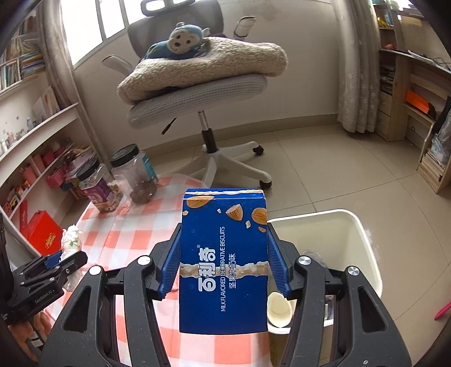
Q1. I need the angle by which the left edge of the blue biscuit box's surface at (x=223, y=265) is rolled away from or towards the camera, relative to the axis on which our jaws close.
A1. towards by 1 deg

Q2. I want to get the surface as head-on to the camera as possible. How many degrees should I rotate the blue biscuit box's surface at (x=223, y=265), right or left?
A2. turn it left by 1 deg

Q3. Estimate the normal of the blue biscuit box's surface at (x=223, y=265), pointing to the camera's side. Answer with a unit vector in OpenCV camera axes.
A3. (0.02, -0.42, -0.91)

